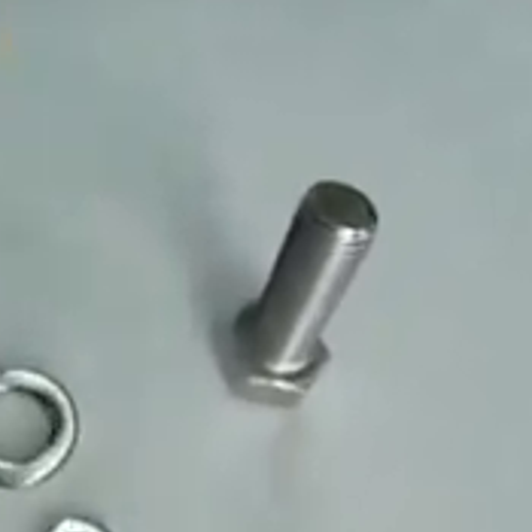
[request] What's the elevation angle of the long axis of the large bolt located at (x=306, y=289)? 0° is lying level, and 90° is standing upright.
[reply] 88 degrees.
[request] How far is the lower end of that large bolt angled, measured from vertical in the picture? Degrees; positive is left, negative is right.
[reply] 24
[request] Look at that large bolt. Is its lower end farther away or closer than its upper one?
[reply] Farther away.
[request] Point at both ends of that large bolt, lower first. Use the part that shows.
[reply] (x=258, y=392) and (x=350, y=185)
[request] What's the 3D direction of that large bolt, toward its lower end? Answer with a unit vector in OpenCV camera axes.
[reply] (-0.26, 0.69, 0.68)
